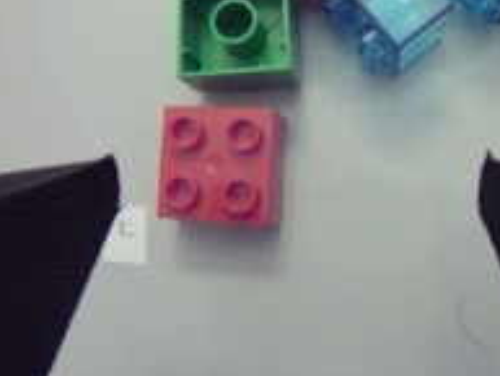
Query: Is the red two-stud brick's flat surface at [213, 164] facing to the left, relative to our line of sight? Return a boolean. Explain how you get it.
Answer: Normal (right, down, forward): x=-0.19, y=-0.04, z=-0.98
Result: True
